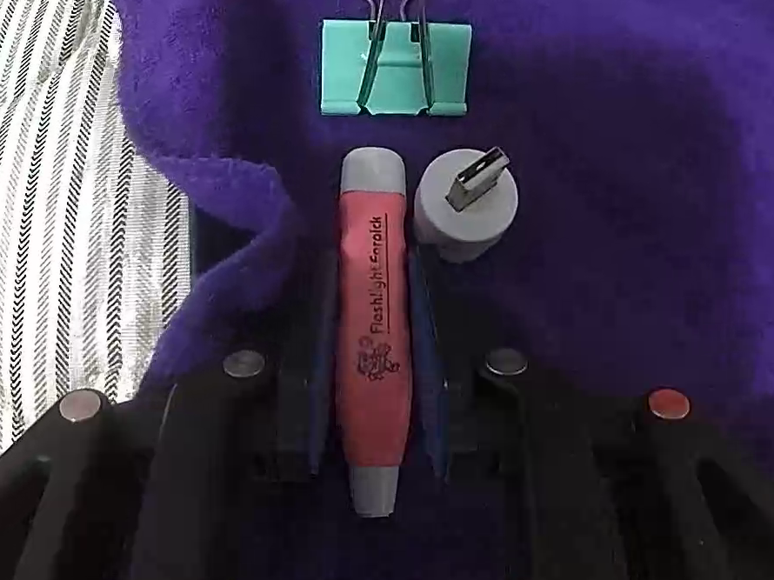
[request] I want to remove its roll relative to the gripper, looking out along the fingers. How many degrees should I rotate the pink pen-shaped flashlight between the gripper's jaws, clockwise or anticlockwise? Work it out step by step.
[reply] Ends: upper (x=374, y=147); lower (x=371, y=516)
Axis, lower to upper (right, down, forward): x=0.00, y=-0.98, z=0.18
Fingers: x=-0.04, y=-0.55, z=0.84
Result: turn it 1 degree anticlockwise
